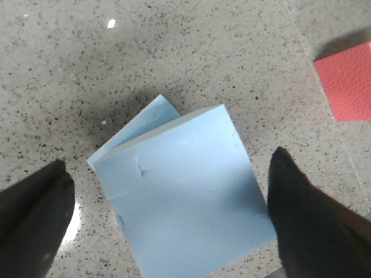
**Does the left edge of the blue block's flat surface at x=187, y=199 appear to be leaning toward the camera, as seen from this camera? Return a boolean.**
true

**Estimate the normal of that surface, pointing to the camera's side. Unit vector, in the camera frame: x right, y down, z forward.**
(0.21, 0.01, -0.98)

